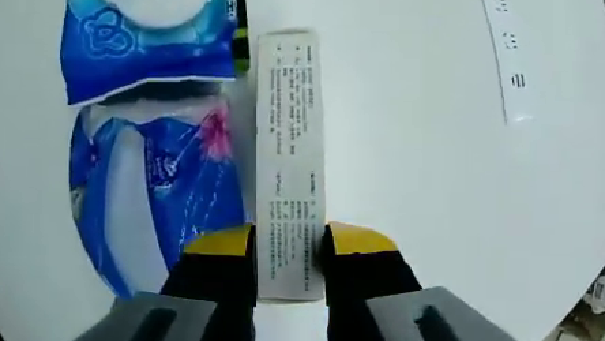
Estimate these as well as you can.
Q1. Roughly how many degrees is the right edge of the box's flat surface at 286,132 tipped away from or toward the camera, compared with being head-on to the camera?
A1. 4° toward

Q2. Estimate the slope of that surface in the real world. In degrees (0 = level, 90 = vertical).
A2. 14°

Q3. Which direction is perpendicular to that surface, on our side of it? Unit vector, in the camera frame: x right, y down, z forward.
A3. (-0.01, 0.01, -1.00)

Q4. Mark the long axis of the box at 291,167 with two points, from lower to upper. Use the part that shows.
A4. 289,301 and 293,31

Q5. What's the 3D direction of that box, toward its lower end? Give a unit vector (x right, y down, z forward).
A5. (-0.01, 1.00, -0.04)

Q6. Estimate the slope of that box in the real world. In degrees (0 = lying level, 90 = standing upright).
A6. 9°

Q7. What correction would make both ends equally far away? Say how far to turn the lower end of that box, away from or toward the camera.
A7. Turn it 4° away from the camera

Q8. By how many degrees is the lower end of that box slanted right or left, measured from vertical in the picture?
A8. 1° left

